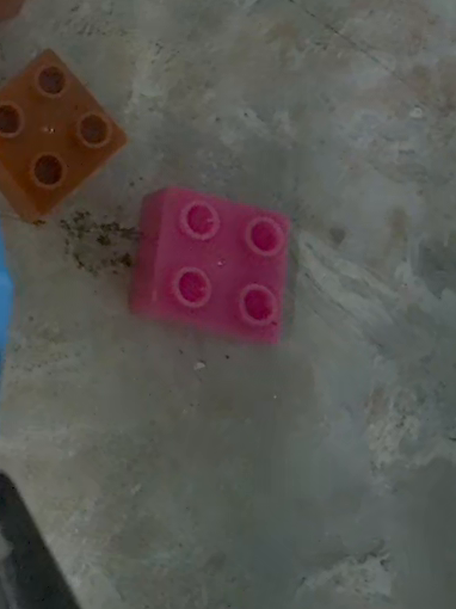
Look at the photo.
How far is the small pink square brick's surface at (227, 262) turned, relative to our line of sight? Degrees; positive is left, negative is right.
-24

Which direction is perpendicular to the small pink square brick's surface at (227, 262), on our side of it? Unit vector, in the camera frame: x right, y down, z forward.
x=0.41, y=-0.01, z=-0.91

